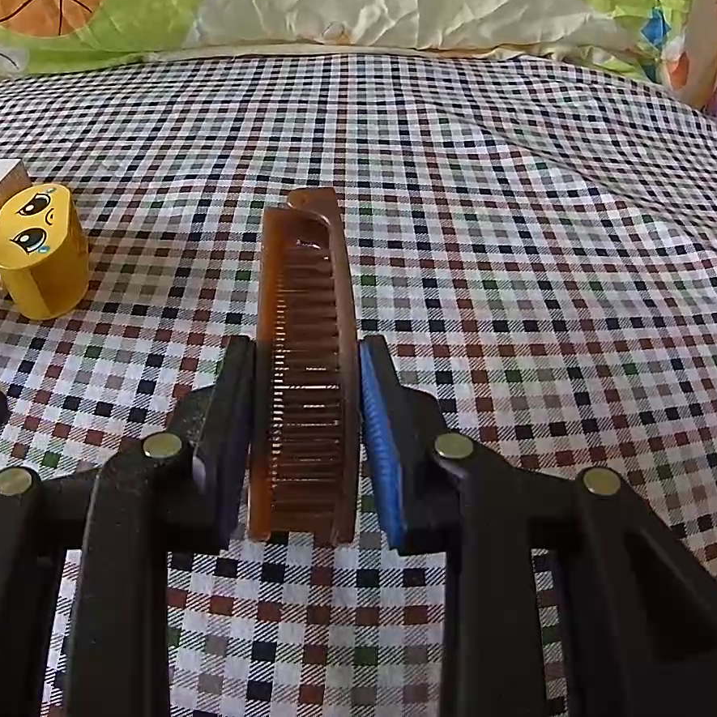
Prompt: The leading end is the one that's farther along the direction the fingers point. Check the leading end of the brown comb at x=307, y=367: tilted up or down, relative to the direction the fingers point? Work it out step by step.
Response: Ends: upper x=306, y=188; lower x=308, y=544
Axis, lower to upper (right, down, forward): [-0.05, -0.94, 0.34]
Fingers: [-0.11, -0.51, 0.86]
Result: up

